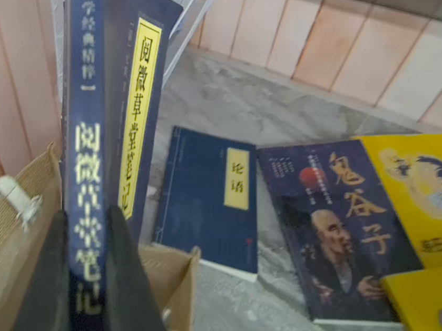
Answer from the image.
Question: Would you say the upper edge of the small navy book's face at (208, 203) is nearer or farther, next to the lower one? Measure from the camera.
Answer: farther

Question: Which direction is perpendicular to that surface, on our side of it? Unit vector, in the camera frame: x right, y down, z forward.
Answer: x=0.17, y=-0.52, z=-0.83

